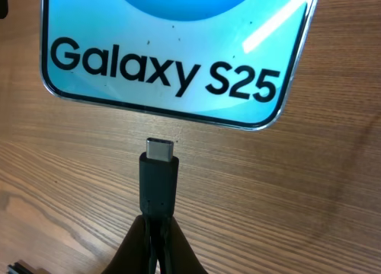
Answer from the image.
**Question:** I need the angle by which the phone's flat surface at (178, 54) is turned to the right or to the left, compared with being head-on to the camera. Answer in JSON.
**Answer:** {"direction": "left", "degrees": 3}

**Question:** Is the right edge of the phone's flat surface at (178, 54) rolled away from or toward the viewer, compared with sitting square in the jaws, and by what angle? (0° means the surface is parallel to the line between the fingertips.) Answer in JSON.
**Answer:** {"direction": "toward", "degrees": 7}

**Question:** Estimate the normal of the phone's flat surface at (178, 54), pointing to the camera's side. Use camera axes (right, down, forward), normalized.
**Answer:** (0.00, 0.27, -0.96)

